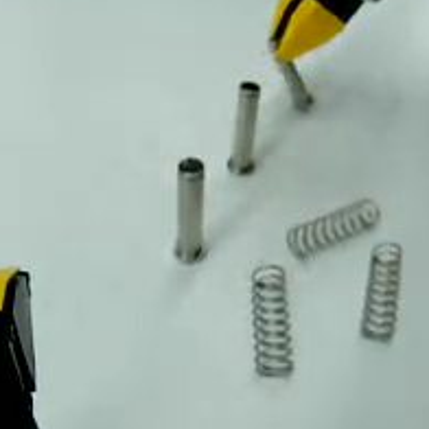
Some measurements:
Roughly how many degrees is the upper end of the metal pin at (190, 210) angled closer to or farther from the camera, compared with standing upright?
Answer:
Farther from the camera by 1 deg.
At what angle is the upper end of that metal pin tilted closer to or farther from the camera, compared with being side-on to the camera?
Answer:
Closer to the camera by 47 deg.
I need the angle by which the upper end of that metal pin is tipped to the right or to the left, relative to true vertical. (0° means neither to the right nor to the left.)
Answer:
0 deg.
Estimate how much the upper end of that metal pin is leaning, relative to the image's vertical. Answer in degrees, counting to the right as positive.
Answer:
1
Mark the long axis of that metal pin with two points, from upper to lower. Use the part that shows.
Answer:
(191, 158) and (190, 261)
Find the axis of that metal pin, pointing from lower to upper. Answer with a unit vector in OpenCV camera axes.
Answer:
(0.05, -0.68, -0.73)
